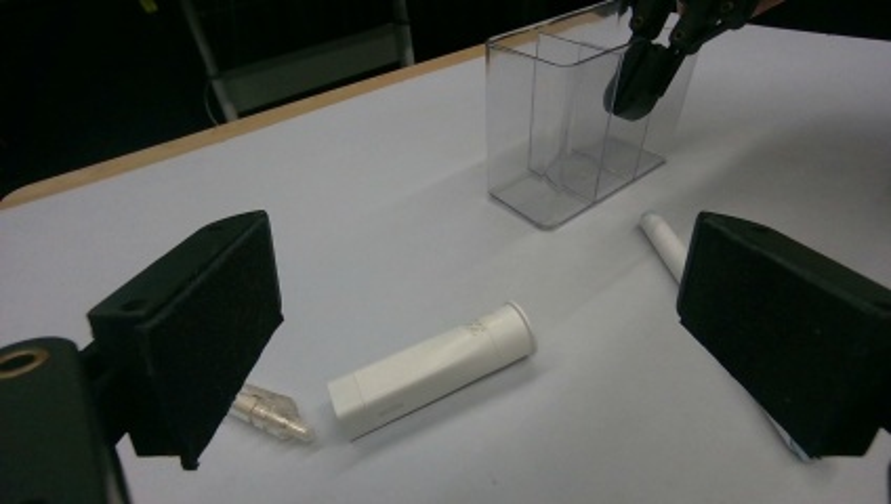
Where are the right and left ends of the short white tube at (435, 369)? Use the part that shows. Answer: (527, 322) and (337, 418)
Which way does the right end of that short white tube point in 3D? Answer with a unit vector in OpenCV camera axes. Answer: x=0.89, y=-0.40, z=0.21
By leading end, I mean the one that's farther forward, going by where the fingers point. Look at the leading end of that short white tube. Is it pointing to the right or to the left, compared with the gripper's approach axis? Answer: To the right
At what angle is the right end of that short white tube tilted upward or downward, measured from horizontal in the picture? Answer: Upward by 27 deg
